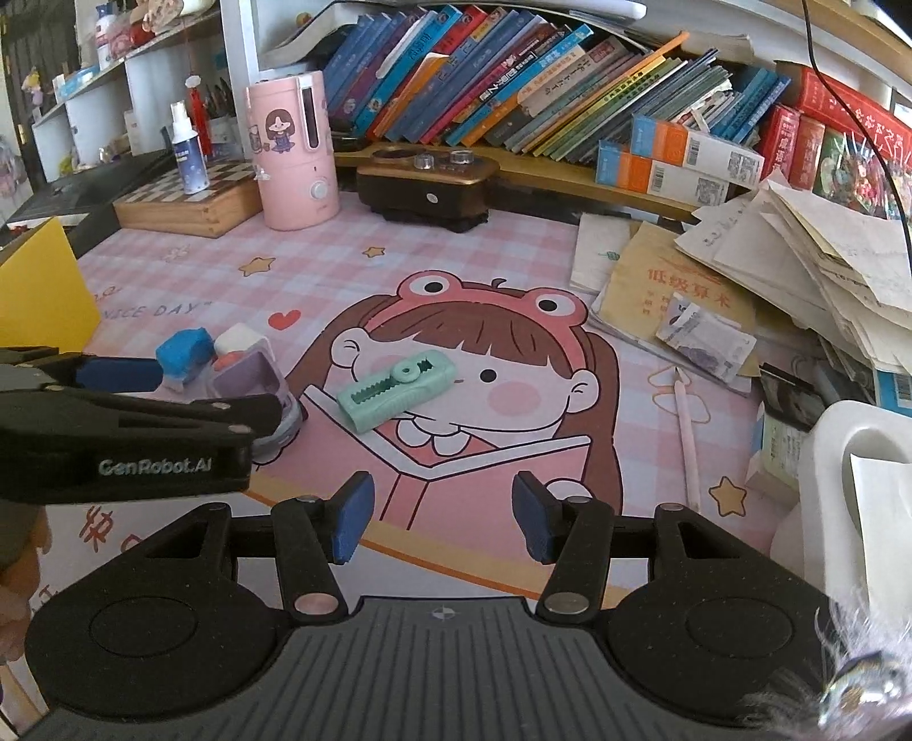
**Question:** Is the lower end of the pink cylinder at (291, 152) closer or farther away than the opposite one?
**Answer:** Farther away

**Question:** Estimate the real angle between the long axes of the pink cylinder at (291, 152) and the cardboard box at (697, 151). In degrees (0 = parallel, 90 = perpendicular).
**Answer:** 89 degrees

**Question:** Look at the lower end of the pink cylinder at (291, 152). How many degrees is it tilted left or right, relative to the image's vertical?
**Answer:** 8 degrees right

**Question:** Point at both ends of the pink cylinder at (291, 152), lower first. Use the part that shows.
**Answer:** (302, 228) and (282, 77)

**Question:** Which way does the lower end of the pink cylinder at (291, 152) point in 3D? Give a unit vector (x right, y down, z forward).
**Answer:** [-0.03, 0.72, 0.69]

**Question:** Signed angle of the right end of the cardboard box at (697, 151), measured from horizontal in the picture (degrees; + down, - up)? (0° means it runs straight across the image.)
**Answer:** 19

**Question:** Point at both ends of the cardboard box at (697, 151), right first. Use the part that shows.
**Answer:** (761, 176) and (631, 131)

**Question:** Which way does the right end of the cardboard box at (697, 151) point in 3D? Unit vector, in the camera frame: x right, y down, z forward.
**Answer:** [0.94, 0.26, -0.22]

